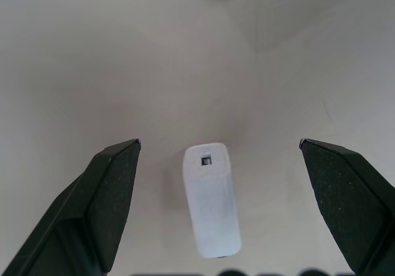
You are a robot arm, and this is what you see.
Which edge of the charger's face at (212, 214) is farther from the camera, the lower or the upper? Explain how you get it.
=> Normal (right, down, forward): [0.00, 0.24, -0.97]
Result: The lower edge
